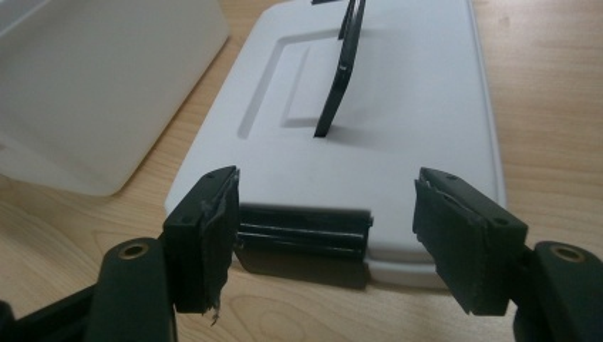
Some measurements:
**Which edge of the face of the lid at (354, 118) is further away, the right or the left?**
left

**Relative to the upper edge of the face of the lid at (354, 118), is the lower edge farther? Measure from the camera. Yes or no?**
no

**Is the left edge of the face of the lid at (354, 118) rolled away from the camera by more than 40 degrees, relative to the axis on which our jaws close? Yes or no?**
no

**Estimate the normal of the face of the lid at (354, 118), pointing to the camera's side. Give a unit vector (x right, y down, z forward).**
x=-0.29, y=-0.57, z=-0.77

